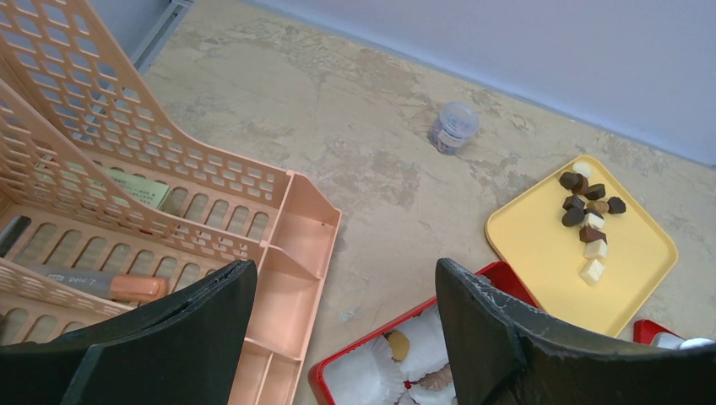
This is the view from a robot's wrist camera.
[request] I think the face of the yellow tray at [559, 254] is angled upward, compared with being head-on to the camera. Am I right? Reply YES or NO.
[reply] YES
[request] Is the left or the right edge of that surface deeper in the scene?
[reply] right
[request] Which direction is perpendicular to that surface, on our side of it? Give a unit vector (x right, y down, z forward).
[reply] x=0.25, y=-0.46, z=-0.85
